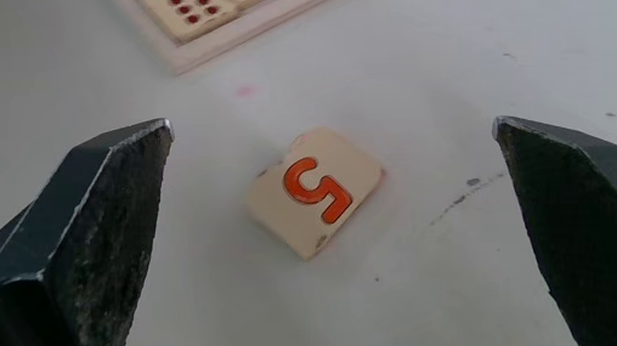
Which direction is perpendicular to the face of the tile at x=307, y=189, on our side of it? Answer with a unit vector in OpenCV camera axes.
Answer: x=0.04, y=-0.48, z=-0.88
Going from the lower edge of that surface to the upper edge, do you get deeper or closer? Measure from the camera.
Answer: Deeper.
